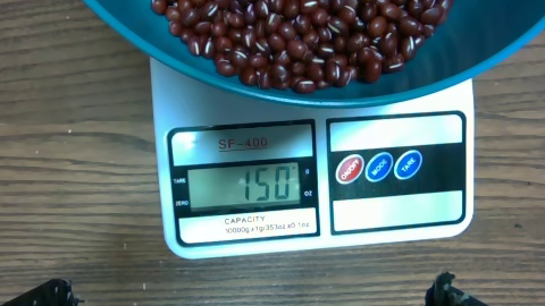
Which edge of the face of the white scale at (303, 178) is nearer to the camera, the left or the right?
The left edge.
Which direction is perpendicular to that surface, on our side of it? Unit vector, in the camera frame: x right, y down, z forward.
(0.10, 0.05, -0.99)
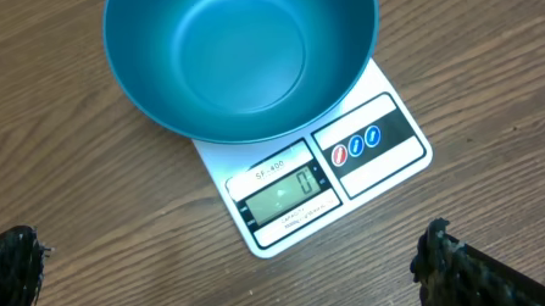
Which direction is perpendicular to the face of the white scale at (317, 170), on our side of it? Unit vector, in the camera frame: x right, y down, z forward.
(0.05, -0.10, -0.99)
